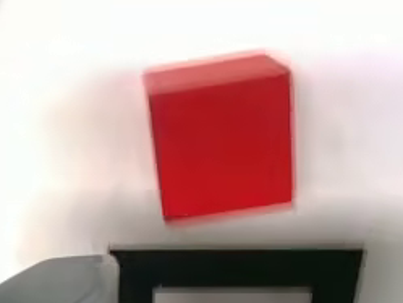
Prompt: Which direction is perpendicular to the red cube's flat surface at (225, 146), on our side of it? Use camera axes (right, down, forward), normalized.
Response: x=0.17, y=0.28, z=-0.94

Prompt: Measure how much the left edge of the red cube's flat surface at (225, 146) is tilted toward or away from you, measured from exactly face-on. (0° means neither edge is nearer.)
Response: Toward me by 12 degrees.

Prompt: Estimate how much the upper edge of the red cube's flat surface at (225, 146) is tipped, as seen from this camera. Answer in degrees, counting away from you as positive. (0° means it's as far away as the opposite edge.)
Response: -16

